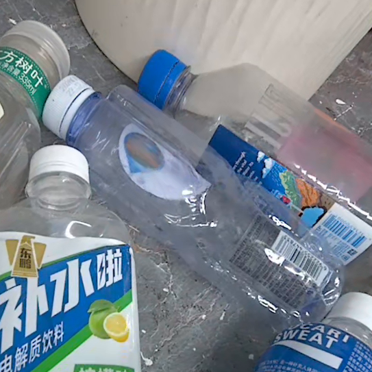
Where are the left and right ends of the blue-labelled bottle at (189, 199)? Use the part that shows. (55, 87) and (325, 312)
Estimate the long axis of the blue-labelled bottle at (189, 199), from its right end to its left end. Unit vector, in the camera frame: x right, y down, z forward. (-0.79, -0.61, 0.09)
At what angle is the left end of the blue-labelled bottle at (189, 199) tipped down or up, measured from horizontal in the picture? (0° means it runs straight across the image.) Up by 40°
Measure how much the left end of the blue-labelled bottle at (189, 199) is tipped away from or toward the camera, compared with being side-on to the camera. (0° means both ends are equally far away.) Away by 4°
